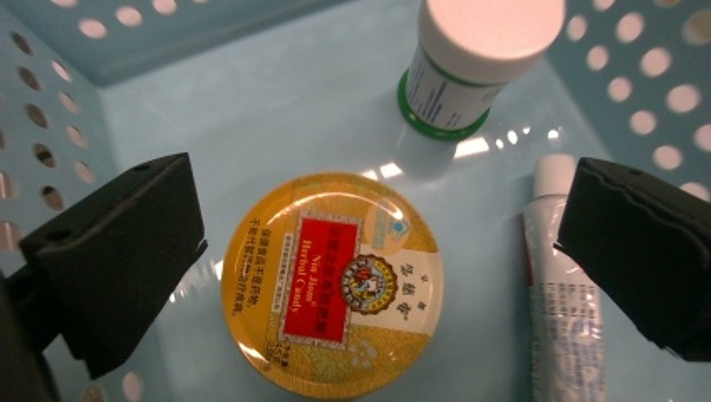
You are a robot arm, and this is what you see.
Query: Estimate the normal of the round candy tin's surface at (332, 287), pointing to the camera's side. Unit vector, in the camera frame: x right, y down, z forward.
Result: (0.01, -0.24, -0.97)
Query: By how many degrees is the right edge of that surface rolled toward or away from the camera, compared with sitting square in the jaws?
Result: 0°
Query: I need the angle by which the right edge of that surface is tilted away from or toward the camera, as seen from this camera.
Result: 3° toward
